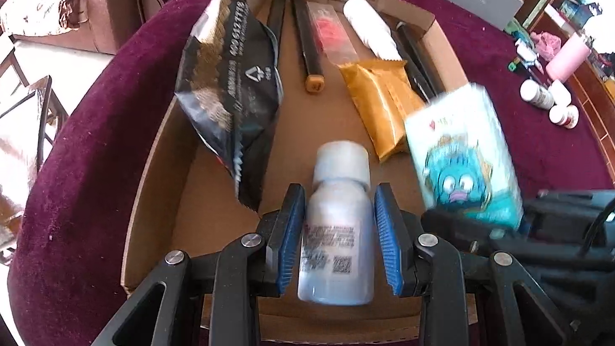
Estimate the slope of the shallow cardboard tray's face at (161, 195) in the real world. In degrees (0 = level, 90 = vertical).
78°
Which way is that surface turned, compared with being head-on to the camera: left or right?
right
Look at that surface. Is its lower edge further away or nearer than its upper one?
further away
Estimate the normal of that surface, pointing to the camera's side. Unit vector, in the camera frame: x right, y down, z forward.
x=1.00, y=0.07, z=-0.01
